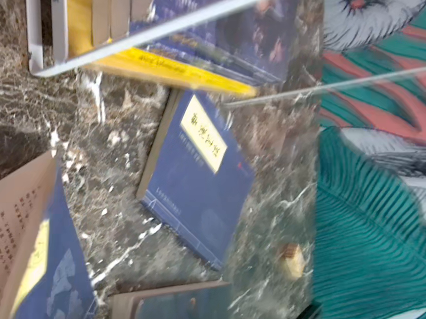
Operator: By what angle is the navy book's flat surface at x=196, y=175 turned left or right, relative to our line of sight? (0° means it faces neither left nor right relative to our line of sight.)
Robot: 61° right.
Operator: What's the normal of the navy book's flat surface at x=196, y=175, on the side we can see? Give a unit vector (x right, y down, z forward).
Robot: x=0.89, y=0.03, z=-0.45
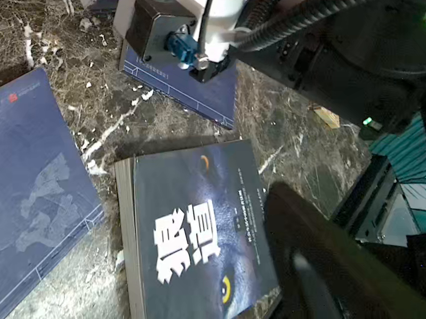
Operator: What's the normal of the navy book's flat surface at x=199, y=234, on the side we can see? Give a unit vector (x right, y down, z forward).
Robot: x=0.80, y=-0.07, z=-0.60
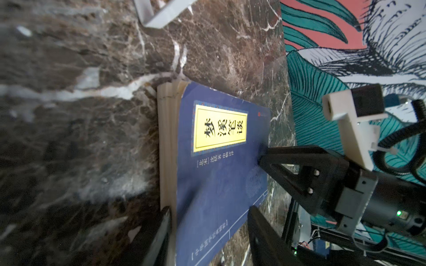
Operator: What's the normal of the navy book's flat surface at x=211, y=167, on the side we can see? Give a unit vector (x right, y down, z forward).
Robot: x=0.80, y=0.05, z=-0.60
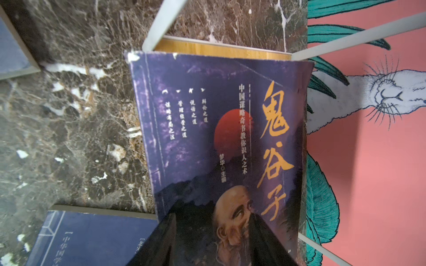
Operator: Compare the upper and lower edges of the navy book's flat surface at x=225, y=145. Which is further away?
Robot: Lower.
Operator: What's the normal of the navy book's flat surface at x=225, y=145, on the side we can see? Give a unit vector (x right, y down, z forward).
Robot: x=0.50, y=0.11, z=-0.86
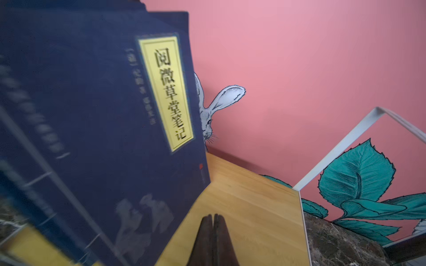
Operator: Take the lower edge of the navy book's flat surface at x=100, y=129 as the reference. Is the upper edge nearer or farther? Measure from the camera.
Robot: Nearer.
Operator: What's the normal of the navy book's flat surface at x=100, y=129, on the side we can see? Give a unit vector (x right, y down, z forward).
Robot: x=0.79, y=0.20, z=-0.58
